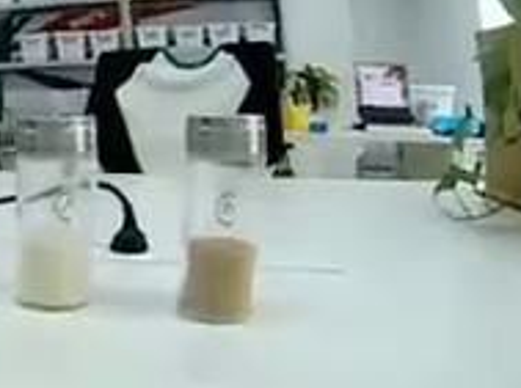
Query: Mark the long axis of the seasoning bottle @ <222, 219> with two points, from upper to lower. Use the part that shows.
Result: <220, 116> and <215, 321>
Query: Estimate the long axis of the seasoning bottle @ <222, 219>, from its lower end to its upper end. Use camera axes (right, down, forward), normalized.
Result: x=0.00, y=-0.99, z=-0.11
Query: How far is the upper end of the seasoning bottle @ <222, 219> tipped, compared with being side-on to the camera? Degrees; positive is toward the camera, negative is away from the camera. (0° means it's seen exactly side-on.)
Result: 9
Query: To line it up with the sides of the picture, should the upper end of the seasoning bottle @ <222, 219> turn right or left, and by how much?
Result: turn it left by 1 deg
